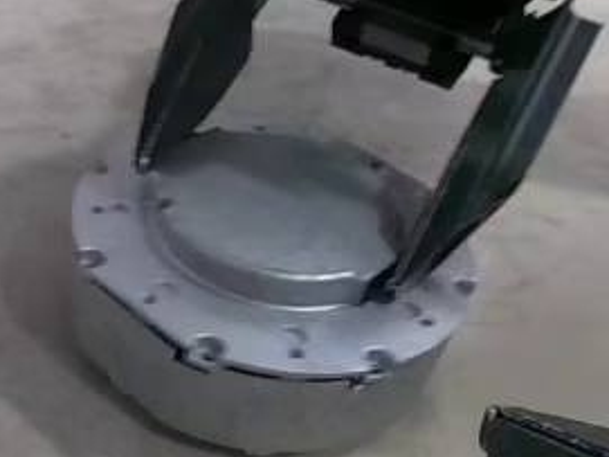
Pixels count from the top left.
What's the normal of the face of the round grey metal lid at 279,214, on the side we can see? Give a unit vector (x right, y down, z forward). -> x=0.18, y=-0.80, z=-0.57
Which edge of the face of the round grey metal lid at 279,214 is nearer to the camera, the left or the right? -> The left edge
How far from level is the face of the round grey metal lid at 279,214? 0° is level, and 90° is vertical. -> 3 degrees
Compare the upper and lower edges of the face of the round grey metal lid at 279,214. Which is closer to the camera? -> The lower edge
